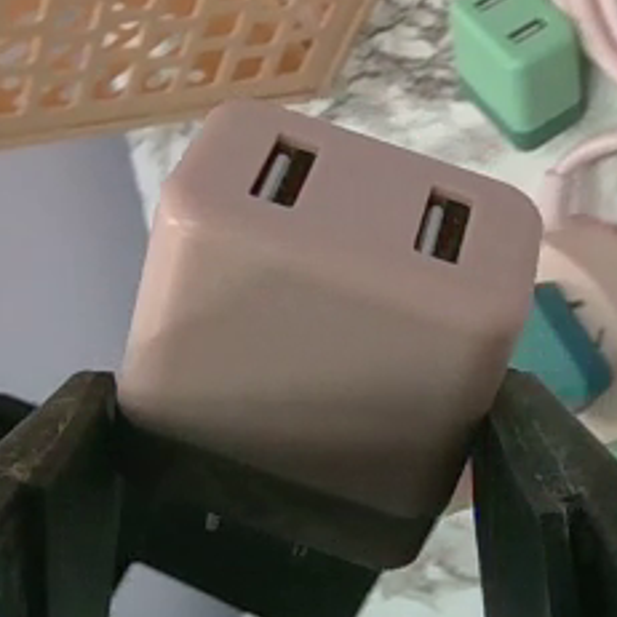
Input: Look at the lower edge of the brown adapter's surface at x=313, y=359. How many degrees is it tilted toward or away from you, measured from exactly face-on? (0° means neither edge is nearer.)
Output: Away by 36°.
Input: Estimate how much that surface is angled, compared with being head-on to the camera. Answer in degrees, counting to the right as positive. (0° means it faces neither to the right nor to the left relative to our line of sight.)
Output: -13
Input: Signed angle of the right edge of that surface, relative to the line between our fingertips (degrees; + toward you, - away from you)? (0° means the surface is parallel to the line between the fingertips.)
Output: 9
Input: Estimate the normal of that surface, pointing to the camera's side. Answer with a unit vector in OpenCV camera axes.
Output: [-0.19, 0.55, -0.82]
